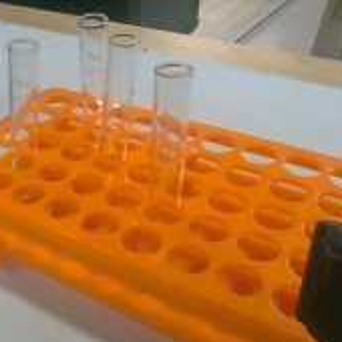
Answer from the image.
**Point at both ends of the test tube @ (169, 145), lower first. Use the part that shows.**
(164, 222) and (175, 63)

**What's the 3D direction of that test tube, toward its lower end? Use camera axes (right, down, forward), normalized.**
x=-0.05, y=0.84, z=0.53

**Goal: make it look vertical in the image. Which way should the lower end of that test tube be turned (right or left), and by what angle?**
Turn it 4 degrees right.

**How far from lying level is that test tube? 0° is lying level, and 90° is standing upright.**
85 degrees.

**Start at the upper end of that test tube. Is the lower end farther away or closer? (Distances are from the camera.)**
Farther away.

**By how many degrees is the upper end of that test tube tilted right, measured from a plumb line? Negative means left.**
-2

